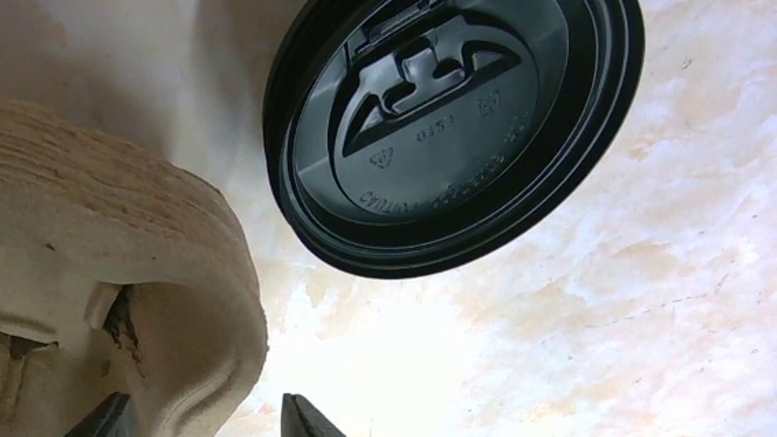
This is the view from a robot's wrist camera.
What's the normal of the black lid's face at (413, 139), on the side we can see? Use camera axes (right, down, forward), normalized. x=0.37, y=0.59, z=-0.72
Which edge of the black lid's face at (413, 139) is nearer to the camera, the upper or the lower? upper
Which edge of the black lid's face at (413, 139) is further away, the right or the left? right
